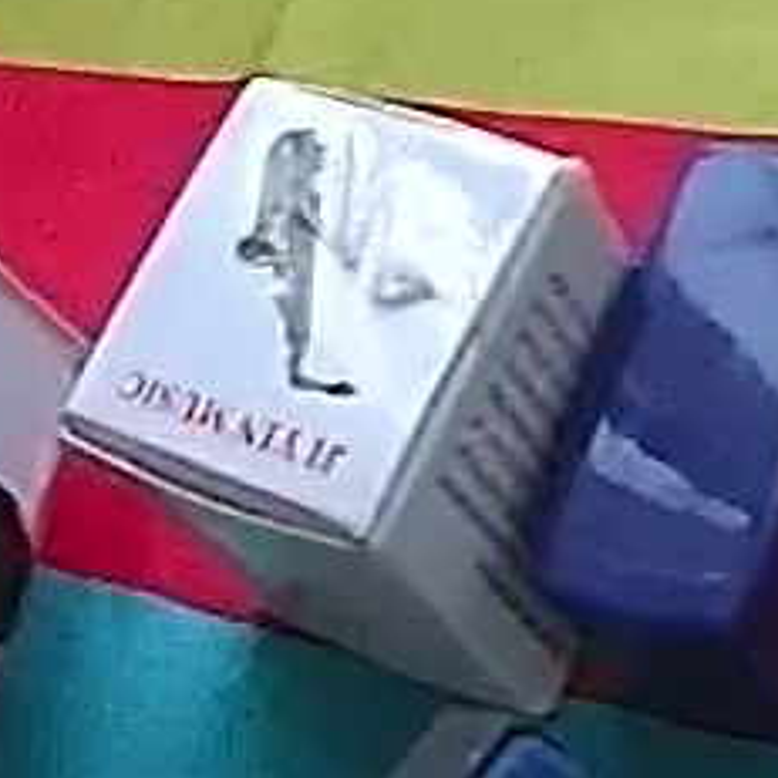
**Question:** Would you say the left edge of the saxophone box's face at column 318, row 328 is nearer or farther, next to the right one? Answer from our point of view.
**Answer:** farther

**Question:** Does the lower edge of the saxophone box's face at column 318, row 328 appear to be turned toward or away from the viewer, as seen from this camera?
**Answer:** toward

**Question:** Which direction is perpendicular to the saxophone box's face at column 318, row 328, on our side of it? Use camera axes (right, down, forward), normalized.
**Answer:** x=-0.42, y=-0.48, z=-0.77

